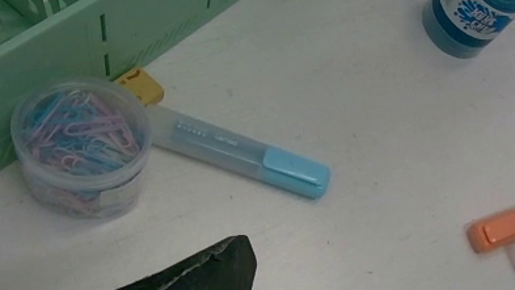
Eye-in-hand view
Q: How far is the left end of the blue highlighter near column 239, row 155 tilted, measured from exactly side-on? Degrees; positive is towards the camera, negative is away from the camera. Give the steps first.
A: Ends: left column 142, row 120; right column 327, row 186
Axis, right to left (right, down, forward): [-0.94, -0.35, 0.02]
Result: -3
